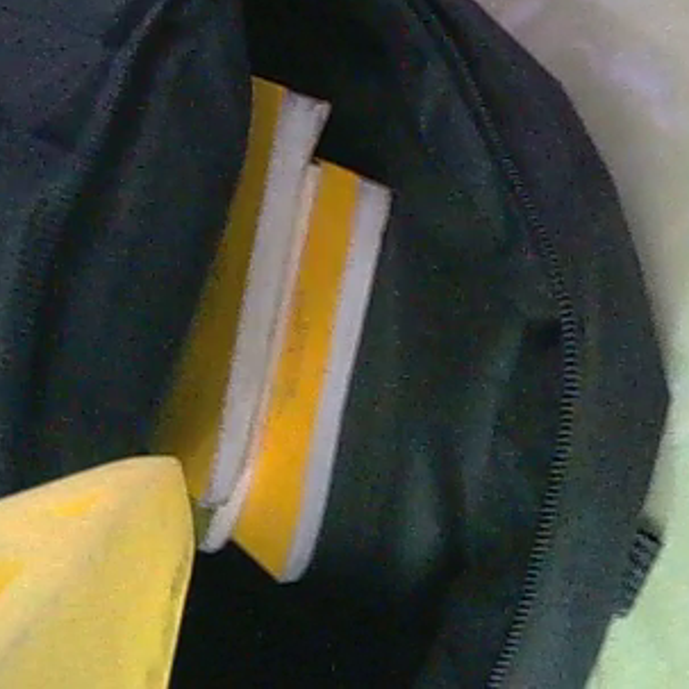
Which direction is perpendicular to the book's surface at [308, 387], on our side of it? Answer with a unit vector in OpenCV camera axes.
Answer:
x=-0.12, y=0.21, z=-0.97
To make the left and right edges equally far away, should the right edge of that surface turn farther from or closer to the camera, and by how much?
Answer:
turn it farther from the camera by 9°
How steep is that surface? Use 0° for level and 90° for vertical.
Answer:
42°
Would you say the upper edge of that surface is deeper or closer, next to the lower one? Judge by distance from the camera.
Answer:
closer
